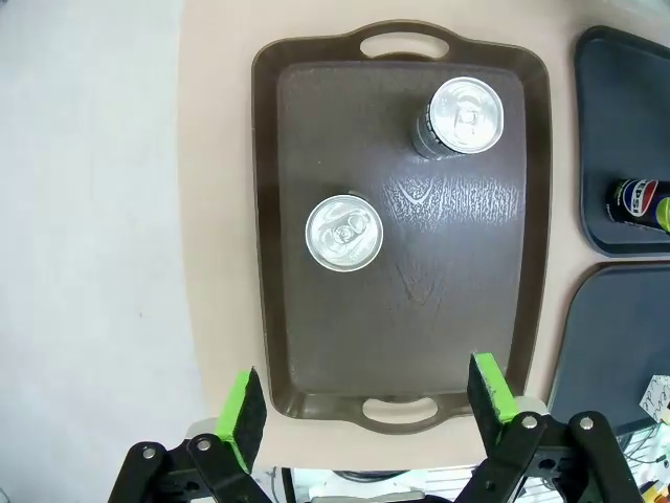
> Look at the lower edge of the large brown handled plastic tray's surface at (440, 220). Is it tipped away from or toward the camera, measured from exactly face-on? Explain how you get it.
Normal (right, down, forward): [-0.06, 0.22, -0.97]
Result: Away from the camera.
